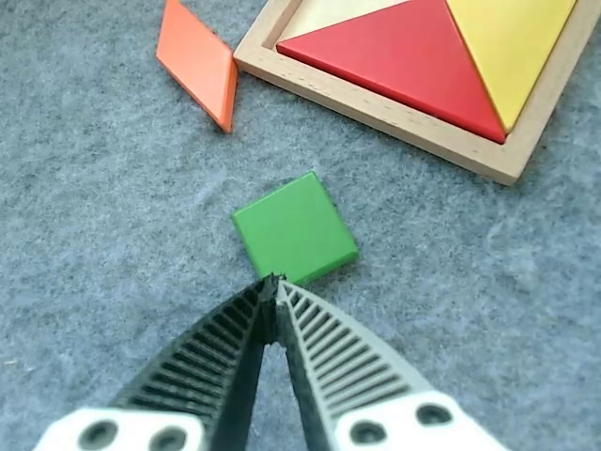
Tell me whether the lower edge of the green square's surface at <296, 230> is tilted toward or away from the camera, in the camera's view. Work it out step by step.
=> Normal (right, down, forward): x=-0.15, y=-0.27, z=-0.95
Result: Toward the camera
